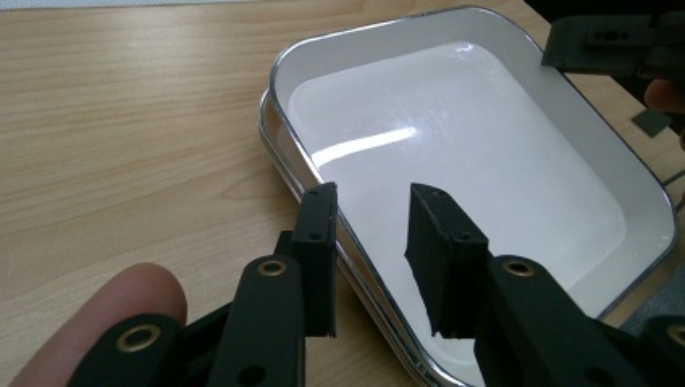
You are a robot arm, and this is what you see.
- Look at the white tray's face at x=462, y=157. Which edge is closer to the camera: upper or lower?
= The lower edge.
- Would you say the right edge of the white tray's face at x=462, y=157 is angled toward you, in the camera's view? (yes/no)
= No.
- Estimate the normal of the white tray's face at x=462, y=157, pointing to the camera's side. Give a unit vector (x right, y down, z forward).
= (0.20, -0.41, -0.89)
